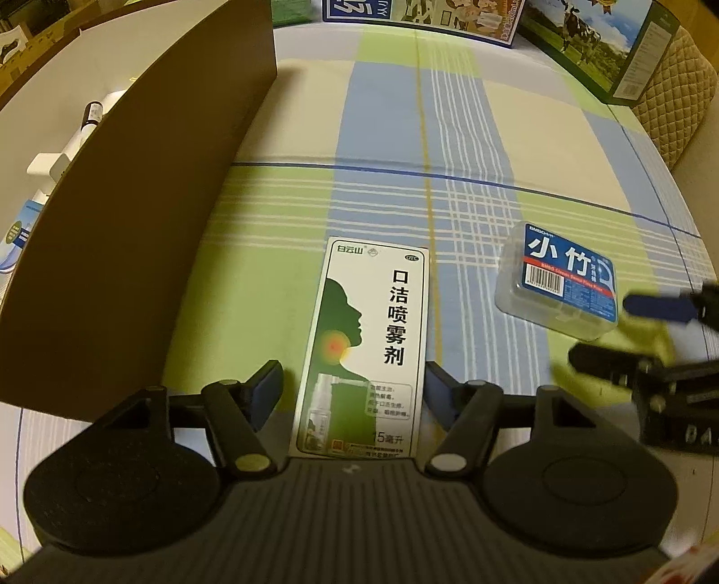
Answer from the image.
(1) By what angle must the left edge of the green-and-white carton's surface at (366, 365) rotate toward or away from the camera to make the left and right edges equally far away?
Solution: turn it 6° away from the camera
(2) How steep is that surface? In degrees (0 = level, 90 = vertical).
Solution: 2°
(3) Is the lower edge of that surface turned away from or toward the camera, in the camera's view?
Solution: toward the camera
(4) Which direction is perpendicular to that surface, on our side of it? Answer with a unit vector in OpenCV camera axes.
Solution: [0.08, -0.38, -0.92]
